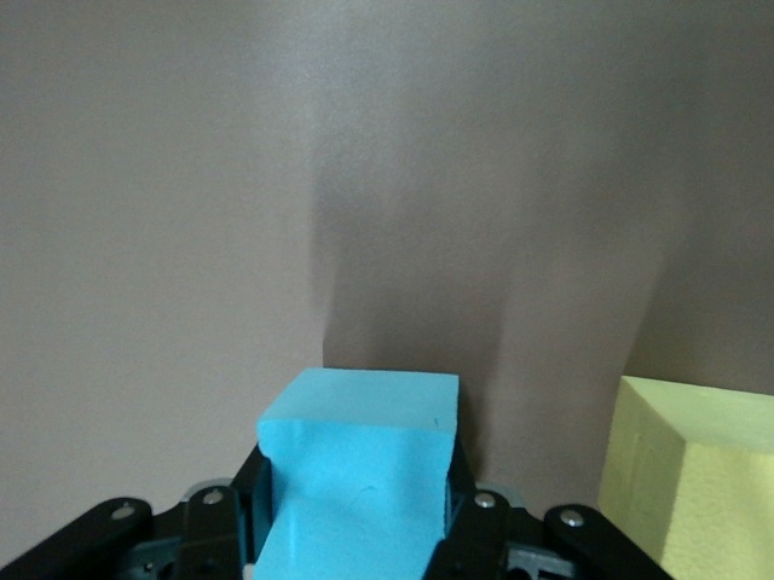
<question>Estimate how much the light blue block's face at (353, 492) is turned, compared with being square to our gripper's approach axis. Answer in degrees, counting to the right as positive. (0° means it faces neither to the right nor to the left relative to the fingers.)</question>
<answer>-6</answer>
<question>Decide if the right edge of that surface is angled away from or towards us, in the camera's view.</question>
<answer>towards</answer>
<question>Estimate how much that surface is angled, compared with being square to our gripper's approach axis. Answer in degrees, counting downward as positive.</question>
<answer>-1</answer>
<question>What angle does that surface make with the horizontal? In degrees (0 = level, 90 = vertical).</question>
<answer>5 deg</answer>
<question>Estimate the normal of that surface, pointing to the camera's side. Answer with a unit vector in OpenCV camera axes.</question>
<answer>(-0.11, 0.07, -0.99)</answer>
